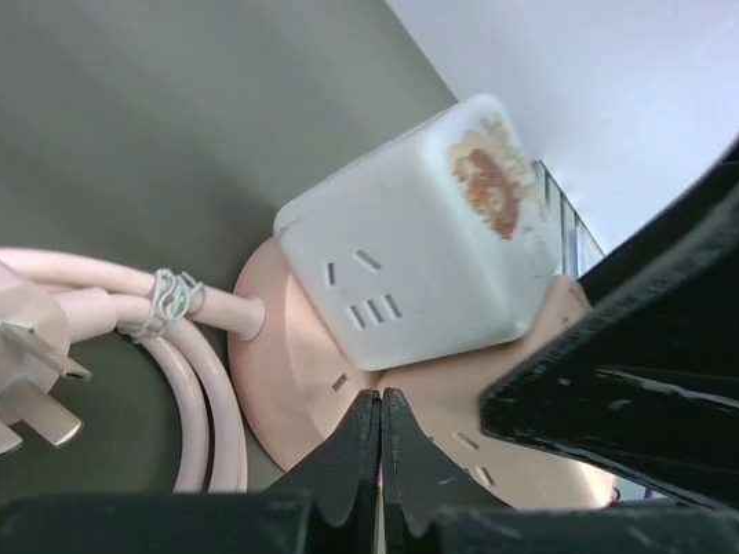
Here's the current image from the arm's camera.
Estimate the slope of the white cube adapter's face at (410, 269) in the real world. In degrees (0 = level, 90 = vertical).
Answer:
84°
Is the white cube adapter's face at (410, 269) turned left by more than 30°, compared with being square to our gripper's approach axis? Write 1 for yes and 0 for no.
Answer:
0
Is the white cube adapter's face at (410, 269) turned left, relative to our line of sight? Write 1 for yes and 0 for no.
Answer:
1
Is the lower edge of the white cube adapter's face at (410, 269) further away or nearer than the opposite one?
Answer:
further away
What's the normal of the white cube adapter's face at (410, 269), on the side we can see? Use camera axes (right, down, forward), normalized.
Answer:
x=-0.36, y=0.39, z=-0.85
